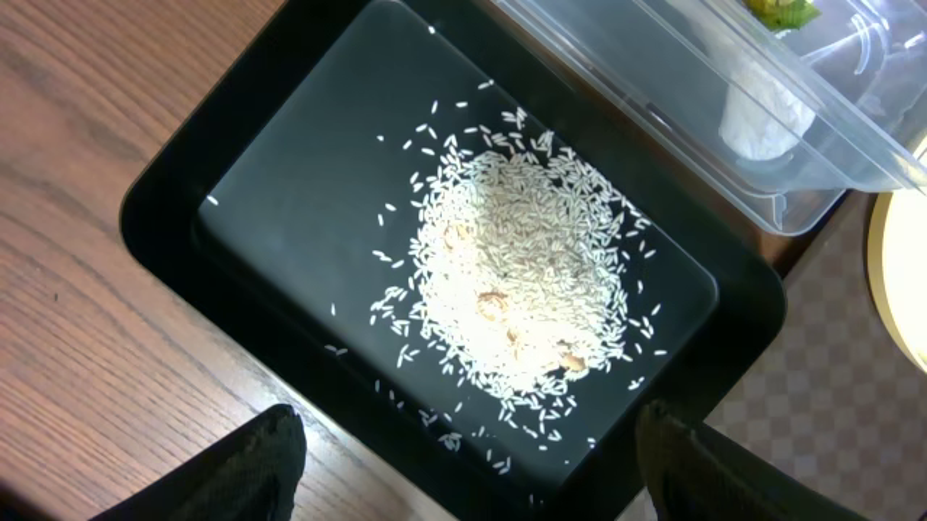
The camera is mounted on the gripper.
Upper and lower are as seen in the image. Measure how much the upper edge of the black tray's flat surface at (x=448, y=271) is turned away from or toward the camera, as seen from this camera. Toward by 5°
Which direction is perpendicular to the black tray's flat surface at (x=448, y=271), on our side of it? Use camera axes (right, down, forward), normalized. x=0.02, y=0.06, z=-1.00
